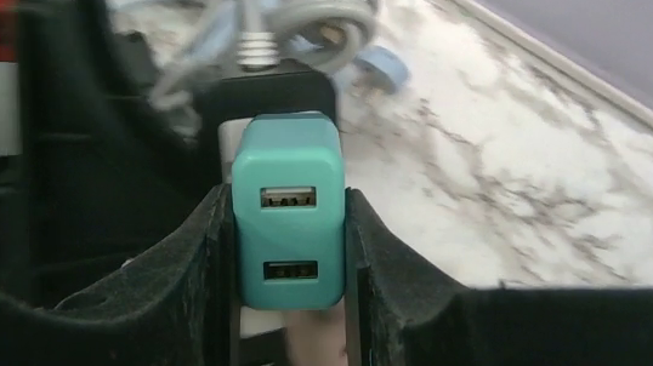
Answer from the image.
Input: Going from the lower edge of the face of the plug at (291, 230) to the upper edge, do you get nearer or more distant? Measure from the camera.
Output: Nearer.
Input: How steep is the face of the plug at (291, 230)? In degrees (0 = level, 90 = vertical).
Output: 24°.
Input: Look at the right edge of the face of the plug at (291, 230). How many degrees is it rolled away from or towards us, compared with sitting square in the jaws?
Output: Away by 5°.
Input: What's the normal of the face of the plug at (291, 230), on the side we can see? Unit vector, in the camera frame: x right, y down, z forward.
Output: (0.10, 0.20, -0.97)
